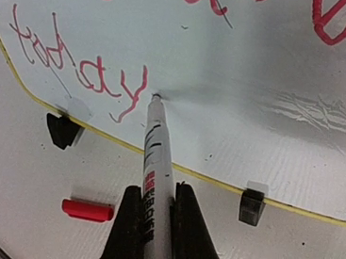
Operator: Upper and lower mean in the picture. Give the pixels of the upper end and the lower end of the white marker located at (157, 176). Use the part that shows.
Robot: (157, 94) and (156, 258)
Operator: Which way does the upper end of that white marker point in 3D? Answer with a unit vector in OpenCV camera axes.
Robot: (-0.04, -0.50, 0.86)
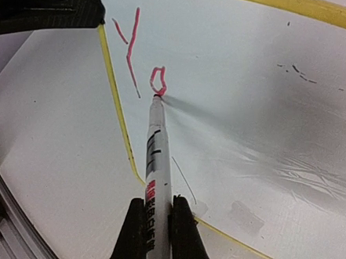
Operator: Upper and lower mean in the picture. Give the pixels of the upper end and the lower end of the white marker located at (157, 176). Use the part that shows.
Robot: (157, 95) and (158, 258)
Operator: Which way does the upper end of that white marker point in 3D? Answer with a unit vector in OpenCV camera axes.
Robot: (-0.05, -0.62, 0.79)
